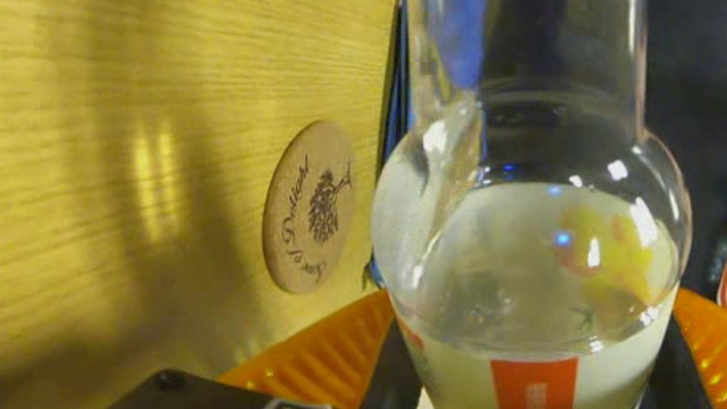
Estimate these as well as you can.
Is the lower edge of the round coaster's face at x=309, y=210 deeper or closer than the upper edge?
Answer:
Deeper
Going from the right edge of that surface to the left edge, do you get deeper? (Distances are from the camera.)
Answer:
Nope
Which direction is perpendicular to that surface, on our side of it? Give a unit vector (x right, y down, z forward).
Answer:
(0.92, 0.23, -0.31)
